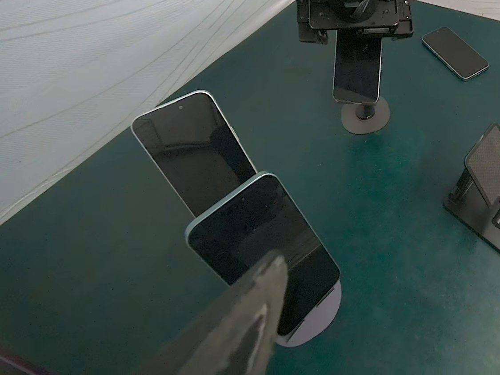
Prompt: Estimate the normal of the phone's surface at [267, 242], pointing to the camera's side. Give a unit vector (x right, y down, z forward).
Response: (0.27, 0.35, -0.89)

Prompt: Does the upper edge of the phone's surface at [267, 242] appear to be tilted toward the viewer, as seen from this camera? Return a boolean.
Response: true

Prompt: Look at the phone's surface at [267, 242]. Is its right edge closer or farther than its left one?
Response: farther

